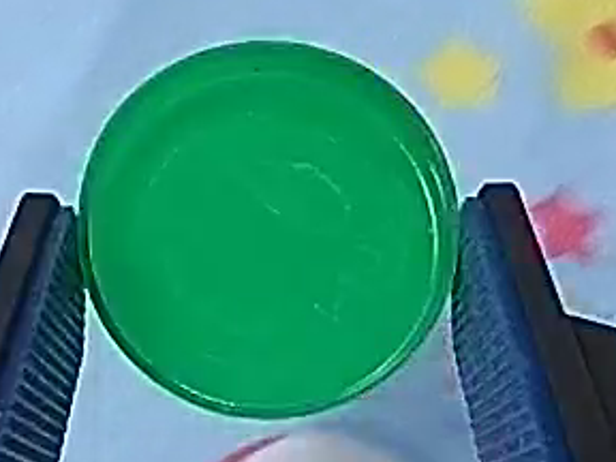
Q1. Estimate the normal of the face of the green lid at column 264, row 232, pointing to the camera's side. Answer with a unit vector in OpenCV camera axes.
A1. [0.08, -0.10, -0.99]

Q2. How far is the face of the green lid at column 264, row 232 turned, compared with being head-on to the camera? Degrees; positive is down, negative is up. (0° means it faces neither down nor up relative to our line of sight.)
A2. -6

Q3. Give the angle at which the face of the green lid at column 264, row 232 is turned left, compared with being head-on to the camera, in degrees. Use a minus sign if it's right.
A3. -3

